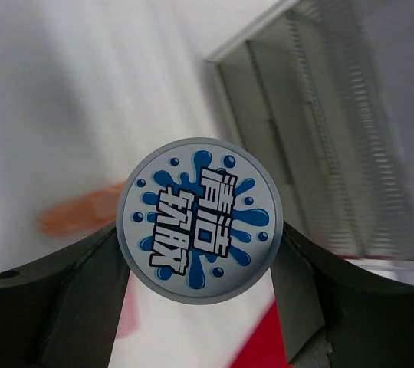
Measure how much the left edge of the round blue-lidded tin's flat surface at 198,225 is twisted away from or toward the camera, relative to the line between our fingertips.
6° toward the camera
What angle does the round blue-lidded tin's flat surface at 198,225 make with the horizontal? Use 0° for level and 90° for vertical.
33°
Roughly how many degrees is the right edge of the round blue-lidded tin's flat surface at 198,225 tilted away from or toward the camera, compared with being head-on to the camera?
3° away from the camera
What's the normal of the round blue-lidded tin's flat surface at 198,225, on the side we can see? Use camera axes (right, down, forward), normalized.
x=0.08, y=-0.18, z=-0.98
